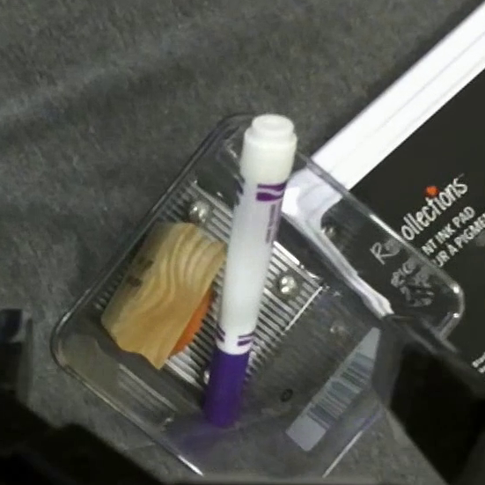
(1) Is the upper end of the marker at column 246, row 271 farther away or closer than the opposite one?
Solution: closer
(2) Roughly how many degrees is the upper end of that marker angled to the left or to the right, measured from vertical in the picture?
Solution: right by 10 deg
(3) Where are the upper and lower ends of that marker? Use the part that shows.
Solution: column 273, row 115 and column 220, row 425
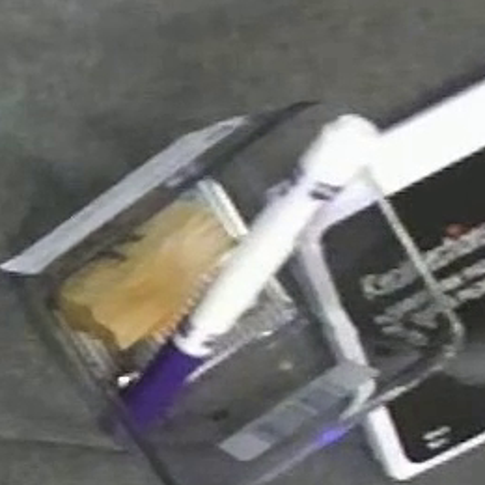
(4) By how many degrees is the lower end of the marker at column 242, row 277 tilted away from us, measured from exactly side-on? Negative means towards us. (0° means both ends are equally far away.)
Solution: 34
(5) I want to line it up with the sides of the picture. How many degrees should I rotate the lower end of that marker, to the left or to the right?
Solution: turn it right by 38 deg
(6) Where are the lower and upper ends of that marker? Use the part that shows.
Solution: column 130, row 422 and column 364, row 119
